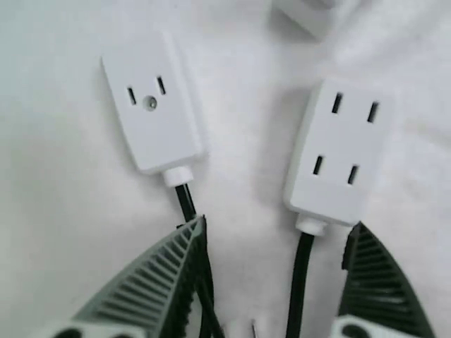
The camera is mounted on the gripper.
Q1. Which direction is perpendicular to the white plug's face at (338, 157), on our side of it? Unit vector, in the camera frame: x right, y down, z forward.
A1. [-0.15, 0.03, -0.99]

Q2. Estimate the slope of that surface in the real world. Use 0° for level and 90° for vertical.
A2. 3°

